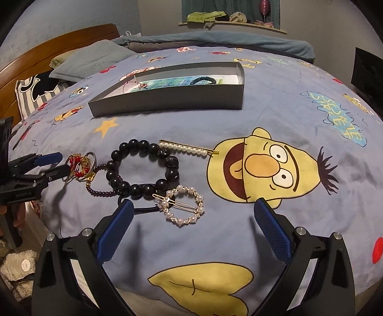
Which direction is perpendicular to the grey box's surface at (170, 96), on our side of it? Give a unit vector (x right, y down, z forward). (-0.25, 0.71, -0.66)
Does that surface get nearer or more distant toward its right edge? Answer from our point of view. Nearer.
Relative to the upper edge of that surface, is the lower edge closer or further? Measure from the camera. Further.
